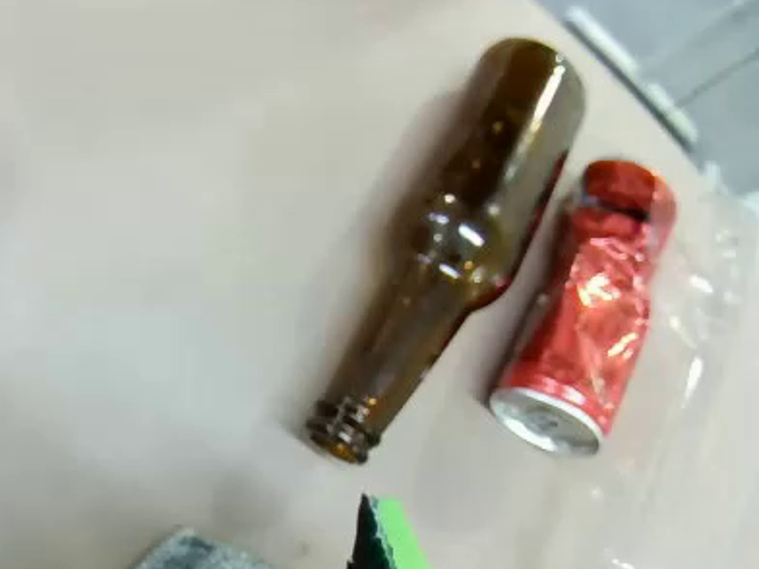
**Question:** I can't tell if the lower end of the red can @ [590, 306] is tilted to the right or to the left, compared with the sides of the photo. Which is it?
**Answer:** left

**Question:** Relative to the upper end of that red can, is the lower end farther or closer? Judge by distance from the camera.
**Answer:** closer

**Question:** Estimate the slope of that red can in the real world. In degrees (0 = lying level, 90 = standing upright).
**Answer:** 1°

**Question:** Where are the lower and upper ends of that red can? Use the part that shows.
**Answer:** [537, 446] and [631, 162]

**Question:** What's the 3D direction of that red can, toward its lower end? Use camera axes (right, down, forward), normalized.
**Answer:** (-0.42, 0.82, -0.38)

